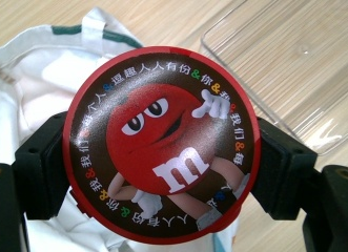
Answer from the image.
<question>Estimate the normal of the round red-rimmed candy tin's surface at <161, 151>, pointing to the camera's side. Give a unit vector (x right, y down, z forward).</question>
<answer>(0.14, 0.01, -0.99)</answer>
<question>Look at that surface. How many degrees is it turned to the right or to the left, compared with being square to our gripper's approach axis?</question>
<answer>1° left</answer>
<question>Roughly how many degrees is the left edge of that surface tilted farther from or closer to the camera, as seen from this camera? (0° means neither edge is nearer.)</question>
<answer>5° closer</answer>
